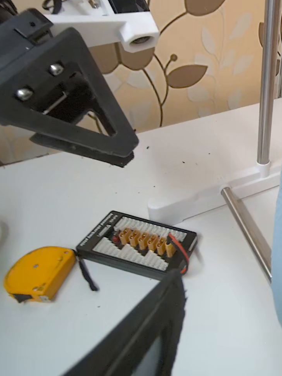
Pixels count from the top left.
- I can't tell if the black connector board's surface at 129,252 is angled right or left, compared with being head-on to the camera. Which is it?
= Left.
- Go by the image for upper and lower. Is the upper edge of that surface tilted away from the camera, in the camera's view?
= Yep.
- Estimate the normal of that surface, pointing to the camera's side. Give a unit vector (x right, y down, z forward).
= (-0.20, -0.74, -0.64)
